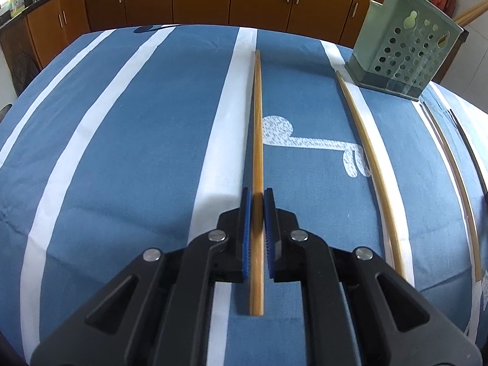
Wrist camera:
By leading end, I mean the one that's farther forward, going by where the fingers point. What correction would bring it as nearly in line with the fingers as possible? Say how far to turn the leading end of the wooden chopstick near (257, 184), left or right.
turn it left by 1 degree

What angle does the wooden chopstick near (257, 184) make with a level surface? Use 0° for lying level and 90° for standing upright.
1 degree

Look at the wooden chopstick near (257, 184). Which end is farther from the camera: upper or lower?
upper

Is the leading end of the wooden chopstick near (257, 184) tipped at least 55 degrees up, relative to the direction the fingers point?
no

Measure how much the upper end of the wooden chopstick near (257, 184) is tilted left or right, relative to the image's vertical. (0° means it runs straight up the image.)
0 degrees

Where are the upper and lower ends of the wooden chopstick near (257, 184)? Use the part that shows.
(257, 50) and (257, 316)

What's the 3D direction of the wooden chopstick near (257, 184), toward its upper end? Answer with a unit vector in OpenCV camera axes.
x=0.04, y=-0.88, z=0.48

